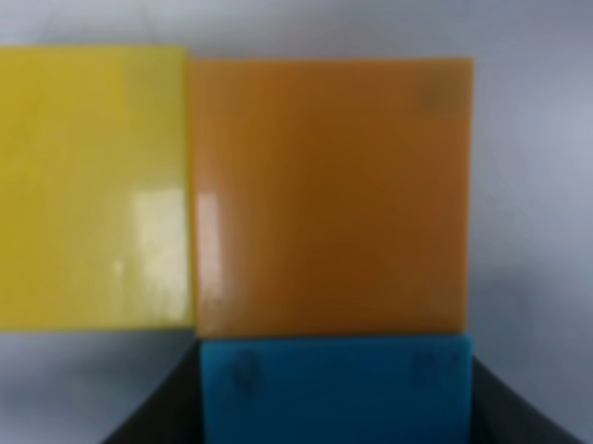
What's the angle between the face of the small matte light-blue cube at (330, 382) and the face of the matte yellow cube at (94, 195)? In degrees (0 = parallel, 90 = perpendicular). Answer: 1 deg.
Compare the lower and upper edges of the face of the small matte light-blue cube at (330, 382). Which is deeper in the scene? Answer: Lower.
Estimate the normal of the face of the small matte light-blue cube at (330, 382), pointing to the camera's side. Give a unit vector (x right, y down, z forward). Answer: x=-0.01, y=0.10, z=-0.99
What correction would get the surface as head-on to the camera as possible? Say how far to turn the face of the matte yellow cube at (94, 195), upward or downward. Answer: Turn it up by 4 deg.
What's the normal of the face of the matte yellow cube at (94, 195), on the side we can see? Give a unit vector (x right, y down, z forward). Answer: x=0.00, y=0.12, z=-0.99
